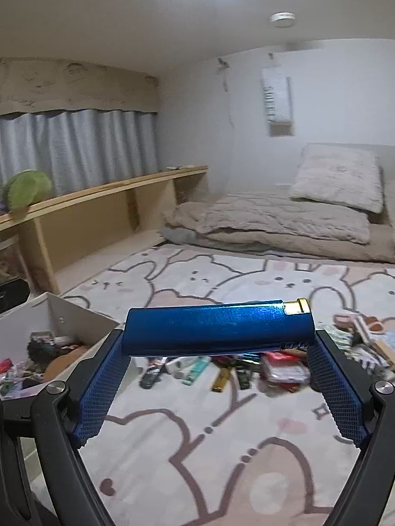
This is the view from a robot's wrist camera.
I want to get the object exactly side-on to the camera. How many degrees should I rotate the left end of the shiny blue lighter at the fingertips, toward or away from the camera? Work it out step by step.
Ends: left (121,334); right (313,320)
Axis, right to left (right, down, forward): x=-0.99, y=0.08, z=0.09
Result: Turn it 2 degrees toward the camera.
